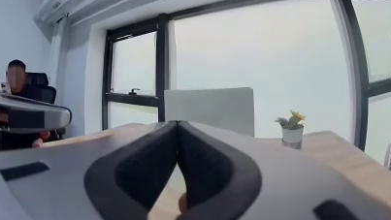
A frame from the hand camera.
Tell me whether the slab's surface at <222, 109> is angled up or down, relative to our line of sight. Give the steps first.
Normal (right, down, forward): x=-0.24, y=0.21, z=-0.95
Result: Down.
